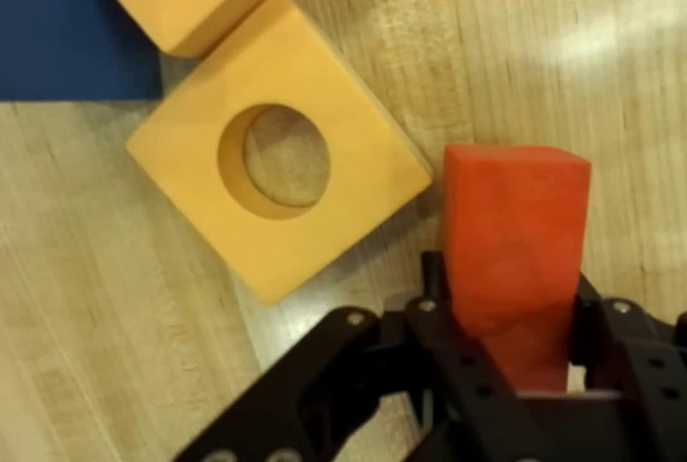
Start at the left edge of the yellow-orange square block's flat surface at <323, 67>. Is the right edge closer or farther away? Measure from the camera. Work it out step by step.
Normal (right, down, forward): x=-0.23, y=0.20, z=-0.95
Result: closer
